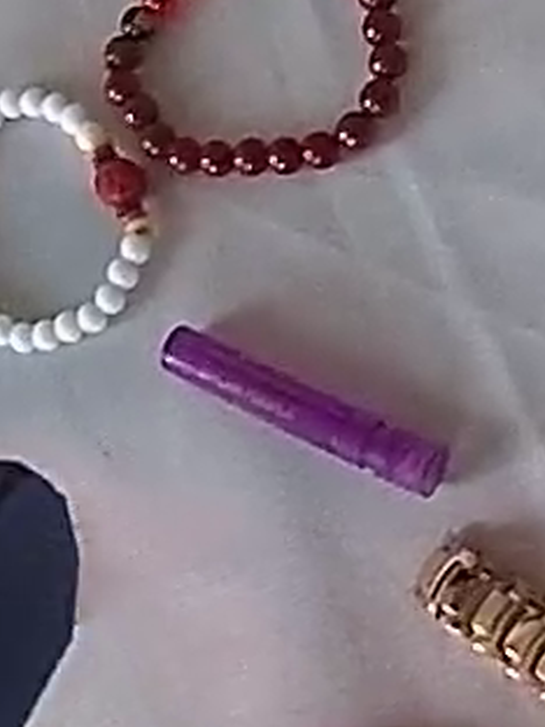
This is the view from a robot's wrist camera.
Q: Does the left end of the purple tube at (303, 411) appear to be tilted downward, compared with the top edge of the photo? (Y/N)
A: N
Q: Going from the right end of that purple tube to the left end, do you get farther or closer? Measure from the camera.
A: Farther
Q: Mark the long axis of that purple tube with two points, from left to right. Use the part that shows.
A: (163, 339) and (445, 479)
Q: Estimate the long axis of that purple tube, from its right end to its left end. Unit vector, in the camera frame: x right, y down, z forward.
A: x=-0.84, y=-0.41, z=0.34
